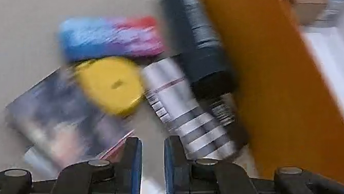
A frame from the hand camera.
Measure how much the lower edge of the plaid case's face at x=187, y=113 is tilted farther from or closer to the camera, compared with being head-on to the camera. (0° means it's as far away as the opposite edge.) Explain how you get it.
Normal (right, down, forward): (0.29, -0.43, -0.86)
Result: Closer to the camera by 24 deg.

